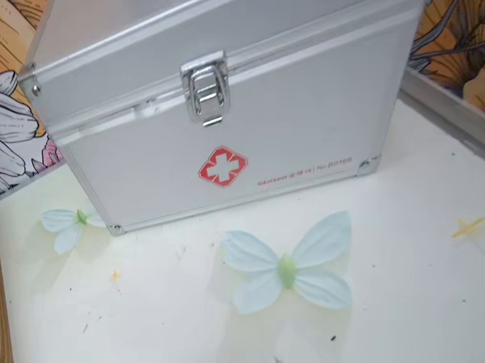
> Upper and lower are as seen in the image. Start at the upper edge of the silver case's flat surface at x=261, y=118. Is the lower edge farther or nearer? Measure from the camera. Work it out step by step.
Normal (right, down, forward): (0.14, 0.68, -0.72)
Result: Farther
